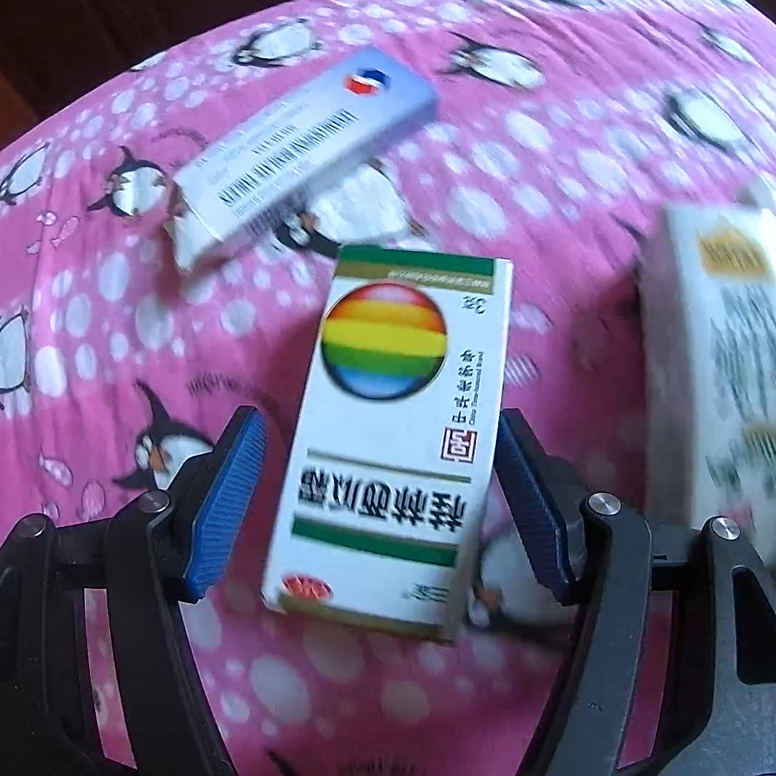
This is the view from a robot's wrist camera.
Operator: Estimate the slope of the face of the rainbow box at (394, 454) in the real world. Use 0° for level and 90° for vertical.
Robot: 4°
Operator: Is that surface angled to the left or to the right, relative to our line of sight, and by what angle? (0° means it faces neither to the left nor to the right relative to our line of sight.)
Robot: To the left by 8°
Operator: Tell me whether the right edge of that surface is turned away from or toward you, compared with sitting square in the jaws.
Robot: Toward me
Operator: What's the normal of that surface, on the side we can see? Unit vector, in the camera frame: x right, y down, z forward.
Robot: (-0.16, -0.25, -0.95)
